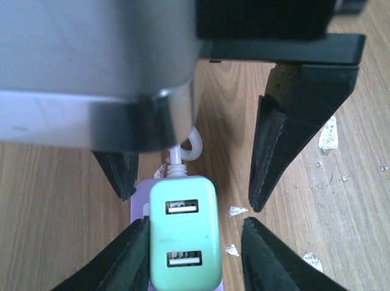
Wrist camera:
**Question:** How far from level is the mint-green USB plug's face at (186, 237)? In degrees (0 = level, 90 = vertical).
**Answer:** 4 deg

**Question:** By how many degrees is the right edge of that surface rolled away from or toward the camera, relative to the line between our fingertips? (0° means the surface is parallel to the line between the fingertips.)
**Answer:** toward by 2 deg

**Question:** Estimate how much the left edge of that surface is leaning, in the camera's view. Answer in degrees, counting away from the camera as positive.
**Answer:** 4

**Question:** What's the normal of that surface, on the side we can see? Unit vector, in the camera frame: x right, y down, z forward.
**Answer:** x=-0.04, y=-0.30, z=-0.95

